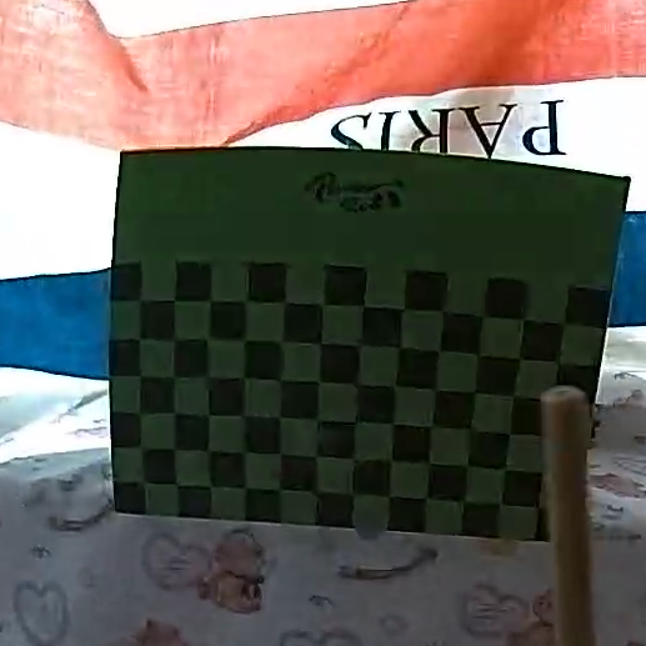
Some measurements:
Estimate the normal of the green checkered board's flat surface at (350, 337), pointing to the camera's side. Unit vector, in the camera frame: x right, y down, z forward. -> (-0.17, 0.13, -0.98)
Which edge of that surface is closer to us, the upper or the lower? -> The upper edge
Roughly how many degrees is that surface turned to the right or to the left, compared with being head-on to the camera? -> 8 deg to the left
